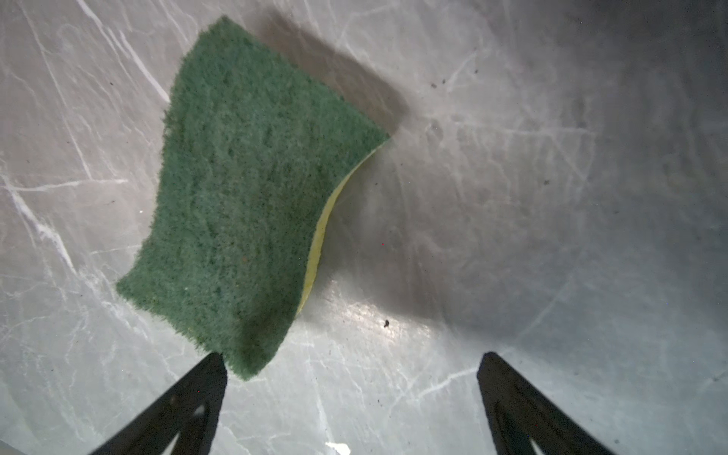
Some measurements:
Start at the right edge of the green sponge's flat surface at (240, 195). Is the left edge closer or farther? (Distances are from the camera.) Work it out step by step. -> Normal (right, down, forward): [-0.14, 0.20, -0.97]
Result: Farther.
